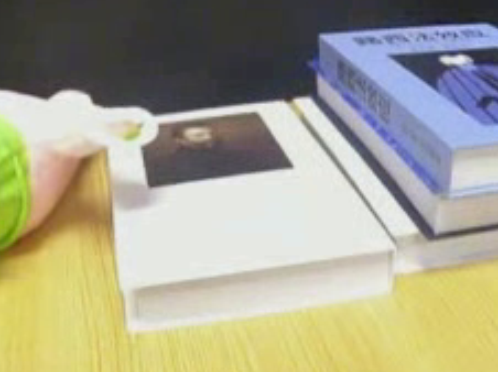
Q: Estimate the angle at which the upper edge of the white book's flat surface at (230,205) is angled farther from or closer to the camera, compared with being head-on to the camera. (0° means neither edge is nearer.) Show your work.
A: Normal (right, down, forward): (-0.07, -0.88, -0.47)
Result: 60° farther
